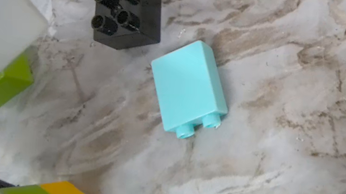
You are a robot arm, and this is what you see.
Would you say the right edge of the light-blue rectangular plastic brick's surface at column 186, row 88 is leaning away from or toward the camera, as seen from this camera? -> Toward the camera.
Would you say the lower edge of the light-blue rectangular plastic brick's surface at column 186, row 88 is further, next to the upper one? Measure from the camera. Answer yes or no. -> No.
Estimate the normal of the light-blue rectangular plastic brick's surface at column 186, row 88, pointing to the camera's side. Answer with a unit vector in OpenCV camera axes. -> x=-0.53, y=-0.15, z=-0.84
